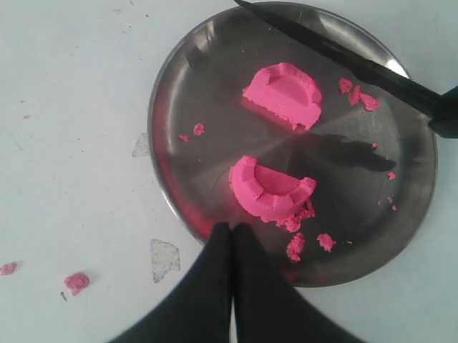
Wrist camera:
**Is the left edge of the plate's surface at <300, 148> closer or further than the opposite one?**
closer

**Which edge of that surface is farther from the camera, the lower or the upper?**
the upper edge

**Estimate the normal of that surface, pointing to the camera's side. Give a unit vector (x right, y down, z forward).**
[0.18, -0.26, -0.95]

